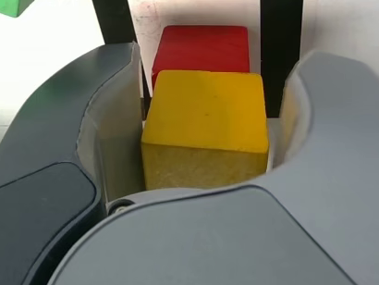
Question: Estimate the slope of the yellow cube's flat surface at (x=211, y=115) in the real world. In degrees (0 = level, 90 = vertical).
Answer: 86°

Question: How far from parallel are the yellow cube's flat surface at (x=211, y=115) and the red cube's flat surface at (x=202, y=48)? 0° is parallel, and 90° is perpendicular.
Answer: 3°

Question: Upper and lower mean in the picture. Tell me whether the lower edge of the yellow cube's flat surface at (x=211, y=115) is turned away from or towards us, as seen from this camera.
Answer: towards

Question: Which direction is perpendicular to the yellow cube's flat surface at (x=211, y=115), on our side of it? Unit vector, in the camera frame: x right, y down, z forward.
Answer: x=-0.03, y=-0.63, z=-0.78

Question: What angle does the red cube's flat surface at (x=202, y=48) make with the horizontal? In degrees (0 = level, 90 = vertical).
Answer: 89°

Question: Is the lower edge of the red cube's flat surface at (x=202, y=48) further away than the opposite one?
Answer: no

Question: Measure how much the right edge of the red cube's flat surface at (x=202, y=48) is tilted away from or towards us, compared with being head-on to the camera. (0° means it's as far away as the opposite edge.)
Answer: towards by 1°

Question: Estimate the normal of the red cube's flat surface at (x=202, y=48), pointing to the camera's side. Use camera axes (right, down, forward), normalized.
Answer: x=-0.02, y=-0.67, z=-0.74

